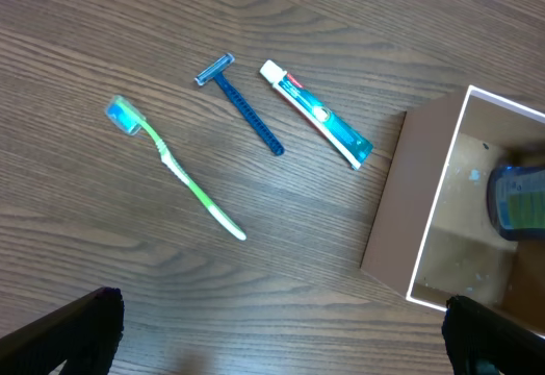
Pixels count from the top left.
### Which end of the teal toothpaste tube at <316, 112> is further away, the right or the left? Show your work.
Ends: right <367, 158>; left <264, 64>
Axis, left to right (right, down, forward): [0.76, 0.62, 0.19]
Result: The right end

